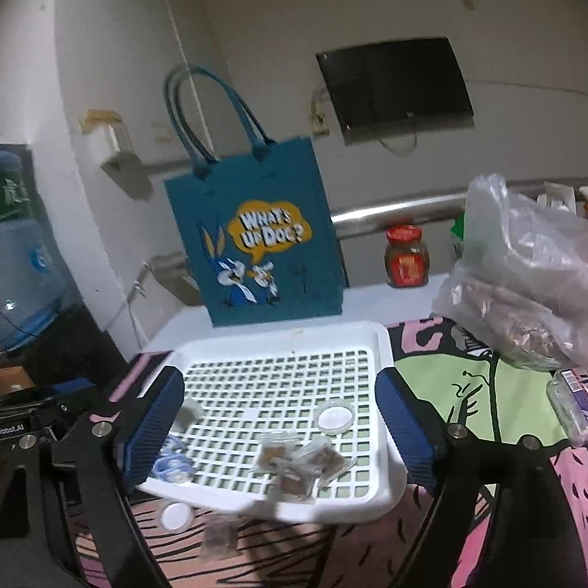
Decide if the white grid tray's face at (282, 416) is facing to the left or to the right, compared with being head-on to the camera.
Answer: left
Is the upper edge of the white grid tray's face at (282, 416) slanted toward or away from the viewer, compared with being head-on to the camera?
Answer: away
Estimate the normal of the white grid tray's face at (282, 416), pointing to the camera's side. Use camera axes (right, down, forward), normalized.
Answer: x=-0.25, y=-0.88, z=-0.41
